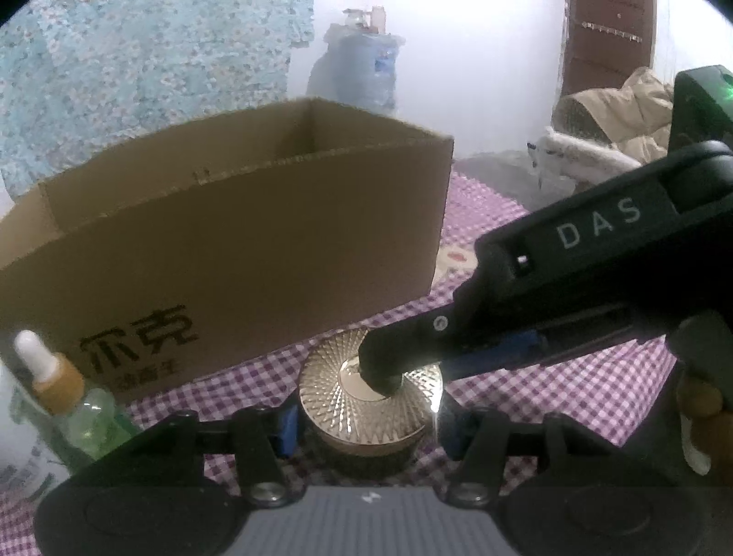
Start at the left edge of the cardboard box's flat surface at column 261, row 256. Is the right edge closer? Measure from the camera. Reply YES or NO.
NO
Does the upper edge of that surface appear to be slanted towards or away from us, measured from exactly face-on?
Towards us.
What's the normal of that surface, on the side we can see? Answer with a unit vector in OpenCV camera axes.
x=0.48, y=0.52, z=-0.71
